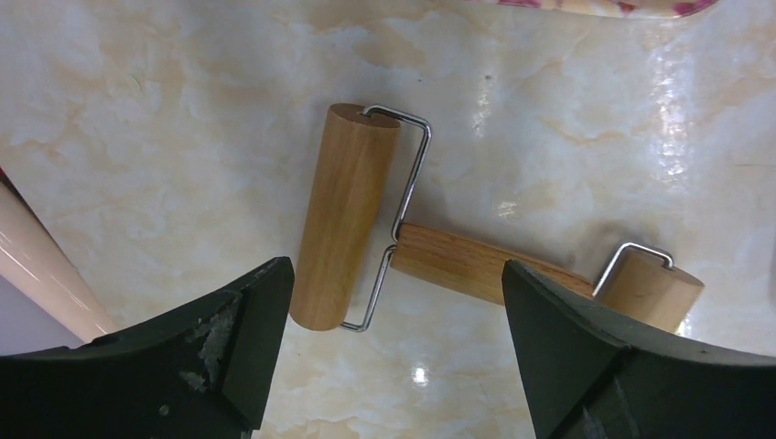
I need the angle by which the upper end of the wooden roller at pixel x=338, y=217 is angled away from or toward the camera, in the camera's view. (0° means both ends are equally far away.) Toward by 30 degrees.
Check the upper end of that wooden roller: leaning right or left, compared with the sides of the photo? Right.
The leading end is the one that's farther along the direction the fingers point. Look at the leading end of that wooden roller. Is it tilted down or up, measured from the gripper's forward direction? Up.
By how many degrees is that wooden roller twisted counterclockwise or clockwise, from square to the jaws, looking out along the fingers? Clockwise by 16 degrees.
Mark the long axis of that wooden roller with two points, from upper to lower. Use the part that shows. x=364, y=107 and x=313, y=330
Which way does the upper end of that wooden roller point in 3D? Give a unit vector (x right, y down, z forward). [0.25, -0.86, -0.44]
